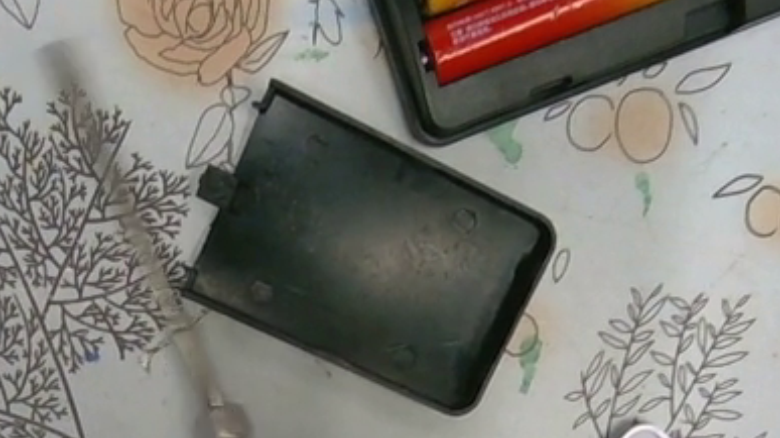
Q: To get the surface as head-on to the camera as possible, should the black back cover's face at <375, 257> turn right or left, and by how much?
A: Turn it left by 8 deg.
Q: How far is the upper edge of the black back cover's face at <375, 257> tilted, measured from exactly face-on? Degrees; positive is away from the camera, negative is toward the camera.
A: 3
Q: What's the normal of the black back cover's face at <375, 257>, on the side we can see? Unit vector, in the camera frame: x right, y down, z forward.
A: x=0.15, y=-0.09, z=-0.98
